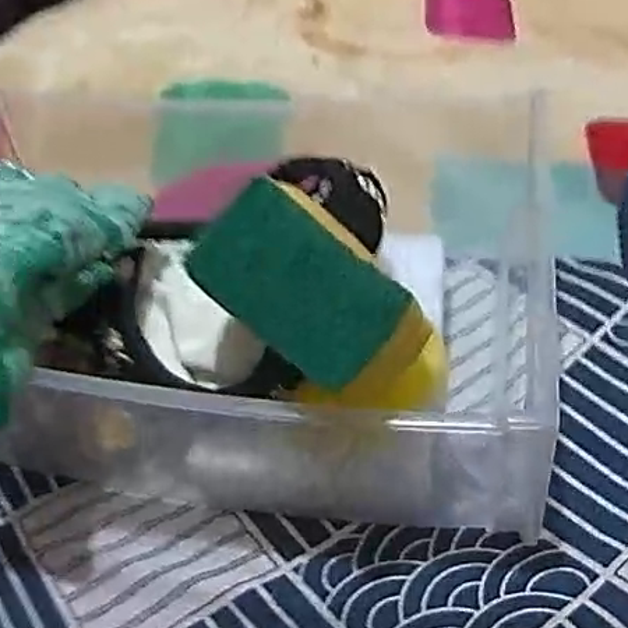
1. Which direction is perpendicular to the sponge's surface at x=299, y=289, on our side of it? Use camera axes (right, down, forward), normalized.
(-0.38, -0.20, -0.90)
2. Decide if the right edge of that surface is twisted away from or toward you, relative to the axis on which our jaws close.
Toward.
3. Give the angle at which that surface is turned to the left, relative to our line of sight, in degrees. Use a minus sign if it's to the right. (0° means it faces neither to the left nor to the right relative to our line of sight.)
24
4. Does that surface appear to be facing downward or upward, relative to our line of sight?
Up.
